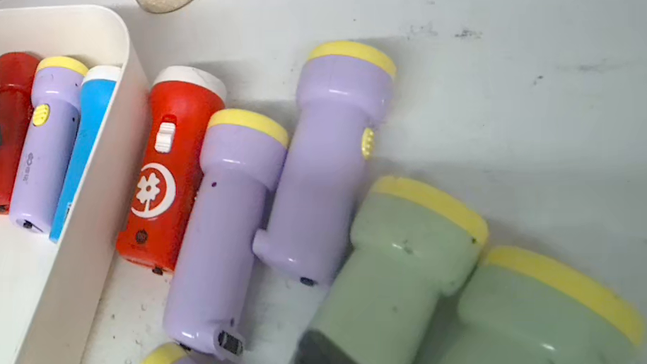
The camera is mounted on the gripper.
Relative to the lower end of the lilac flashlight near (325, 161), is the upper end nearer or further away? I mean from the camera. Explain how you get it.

Ends: upper (353, 42); lower (297, 280)
Axis, lower to upper (right, down, forward): (0.24, -0.91, 0.33)
Result: further away

